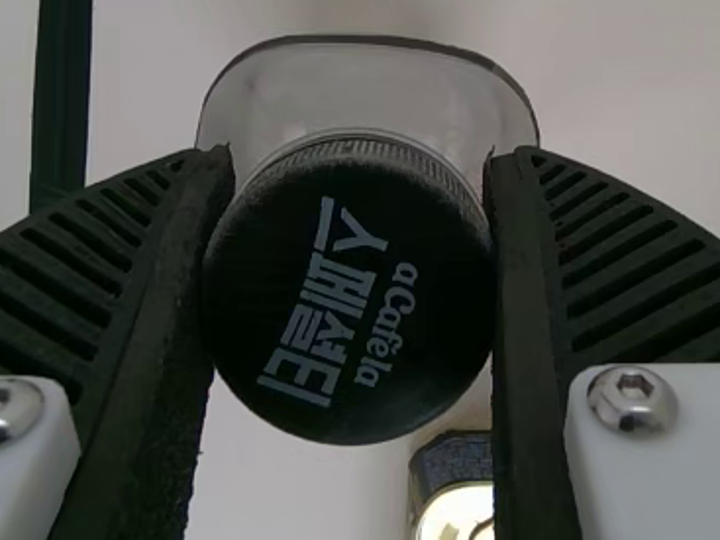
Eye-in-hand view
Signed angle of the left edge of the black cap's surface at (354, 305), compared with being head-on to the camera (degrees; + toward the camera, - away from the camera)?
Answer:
-4
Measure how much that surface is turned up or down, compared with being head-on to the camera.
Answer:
Down by 22 deg
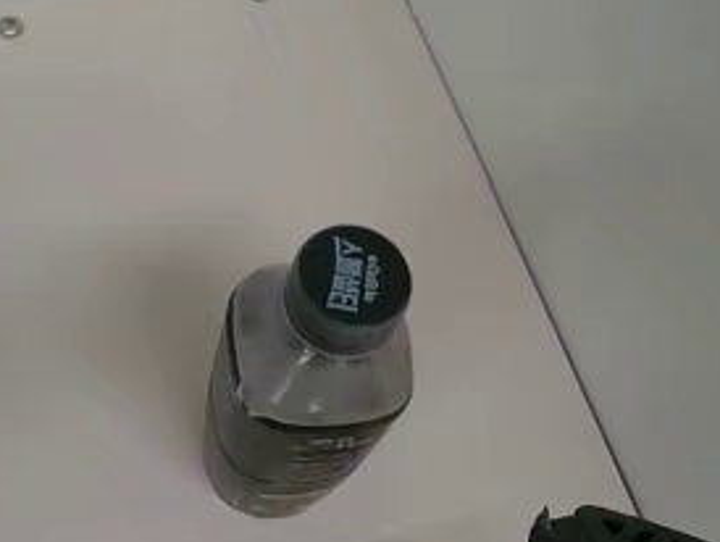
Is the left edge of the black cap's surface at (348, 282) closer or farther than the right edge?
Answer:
Closer
